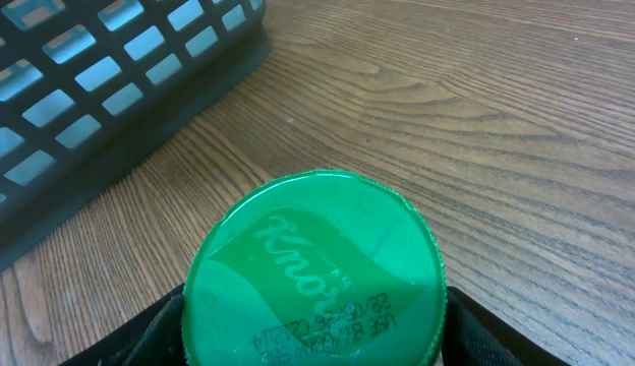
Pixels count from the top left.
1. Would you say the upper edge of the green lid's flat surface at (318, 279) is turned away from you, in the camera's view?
yes
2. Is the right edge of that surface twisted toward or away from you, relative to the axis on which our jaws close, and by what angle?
toward by 11°
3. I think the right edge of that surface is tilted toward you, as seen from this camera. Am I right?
yes
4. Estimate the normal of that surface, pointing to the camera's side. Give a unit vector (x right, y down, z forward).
x=-0.20, y=-0.57, z=-0.79
